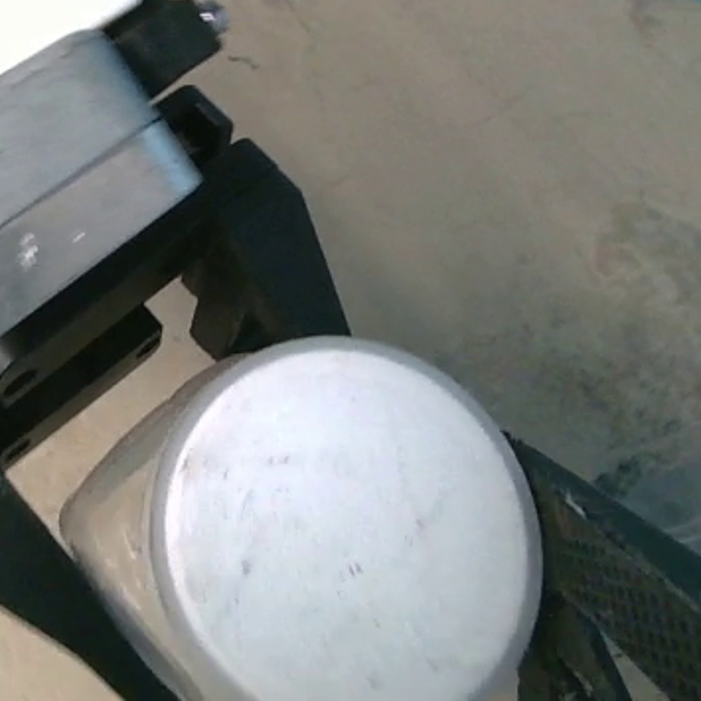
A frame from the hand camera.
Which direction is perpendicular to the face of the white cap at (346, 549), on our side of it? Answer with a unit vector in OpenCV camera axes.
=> x=0.23, y=-0.25, z=-0.94
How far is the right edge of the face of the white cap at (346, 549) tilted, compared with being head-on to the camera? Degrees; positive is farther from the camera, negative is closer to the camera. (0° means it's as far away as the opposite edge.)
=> 13
